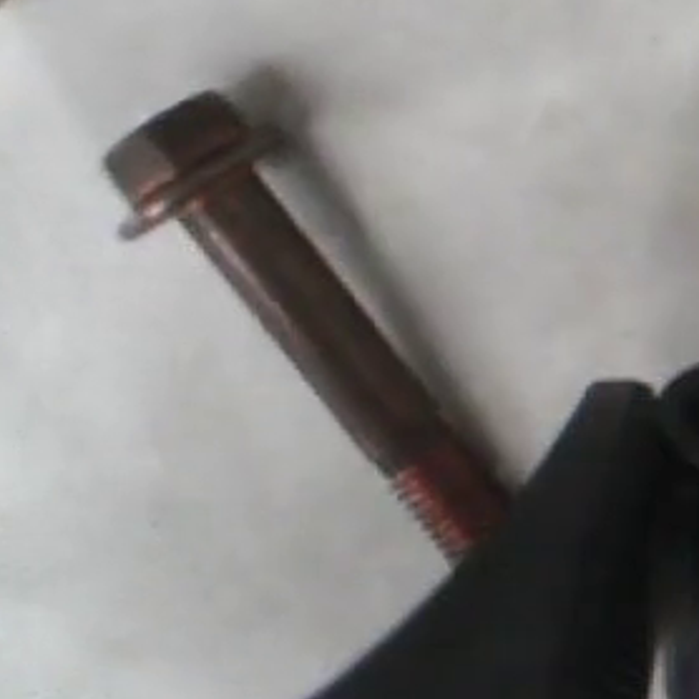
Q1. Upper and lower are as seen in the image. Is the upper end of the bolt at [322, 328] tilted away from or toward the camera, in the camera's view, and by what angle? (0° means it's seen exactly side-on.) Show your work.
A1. Ends: upper [153, 116]; lower [485, 534]
Axis, lower to upper (right, down, forward): (-0.61, -0.78, -0.14)
Result: 7° toward.

